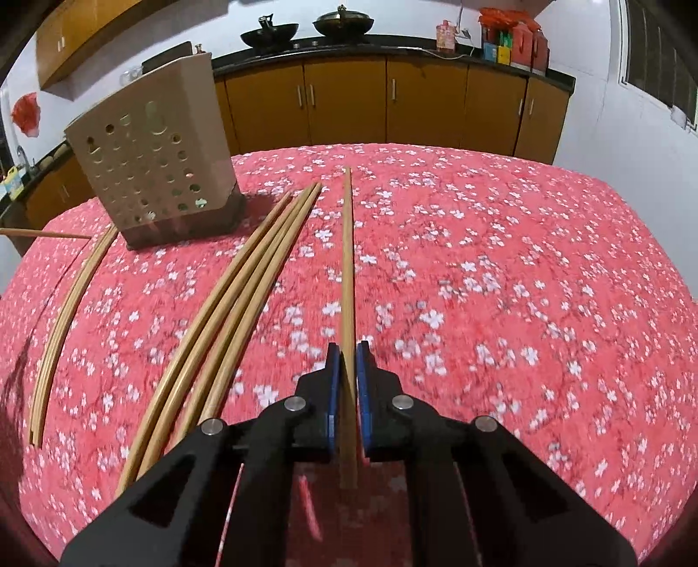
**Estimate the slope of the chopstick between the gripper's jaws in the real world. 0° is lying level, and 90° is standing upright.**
0°

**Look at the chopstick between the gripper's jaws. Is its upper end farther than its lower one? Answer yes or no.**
yes

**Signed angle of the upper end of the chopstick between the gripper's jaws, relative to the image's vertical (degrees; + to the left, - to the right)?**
0

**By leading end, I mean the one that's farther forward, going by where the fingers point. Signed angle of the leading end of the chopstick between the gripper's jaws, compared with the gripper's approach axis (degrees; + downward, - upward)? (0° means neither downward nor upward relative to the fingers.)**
-35

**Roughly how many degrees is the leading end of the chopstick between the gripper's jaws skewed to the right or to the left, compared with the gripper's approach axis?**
0°

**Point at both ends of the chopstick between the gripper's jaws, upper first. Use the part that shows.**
<347, 167> and <348, 489>

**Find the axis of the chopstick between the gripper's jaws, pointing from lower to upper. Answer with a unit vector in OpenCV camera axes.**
x=0.00, y=-0.76, z=0.64

